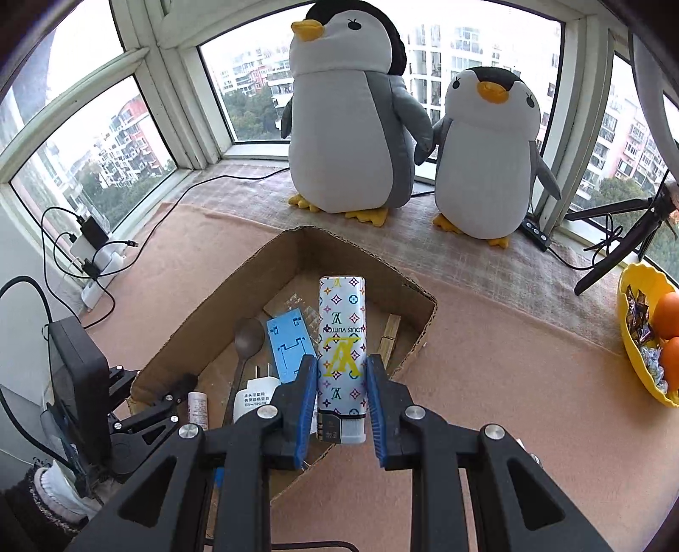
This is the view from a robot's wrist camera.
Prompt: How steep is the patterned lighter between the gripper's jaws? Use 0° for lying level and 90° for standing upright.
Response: 12°

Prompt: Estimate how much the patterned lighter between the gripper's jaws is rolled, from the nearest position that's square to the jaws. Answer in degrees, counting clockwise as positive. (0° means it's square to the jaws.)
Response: 2

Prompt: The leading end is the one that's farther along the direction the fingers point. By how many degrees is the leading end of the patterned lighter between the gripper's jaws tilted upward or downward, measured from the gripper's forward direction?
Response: 55° up

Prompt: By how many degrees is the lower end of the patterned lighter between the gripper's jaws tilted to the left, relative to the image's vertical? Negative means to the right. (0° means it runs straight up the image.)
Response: 2

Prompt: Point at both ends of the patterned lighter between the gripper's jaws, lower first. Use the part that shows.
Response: <338, 443> and <345, 275>

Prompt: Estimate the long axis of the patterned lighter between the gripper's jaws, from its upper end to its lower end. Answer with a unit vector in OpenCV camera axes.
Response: (-0.04, 0.91, -0.41)

